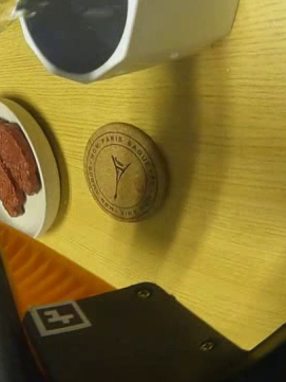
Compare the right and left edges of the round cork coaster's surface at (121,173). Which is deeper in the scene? the left edge
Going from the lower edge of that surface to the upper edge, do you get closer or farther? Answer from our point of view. closer
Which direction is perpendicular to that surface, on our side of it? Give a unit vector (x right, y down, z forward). [-0.67, 0.32, -0.67]
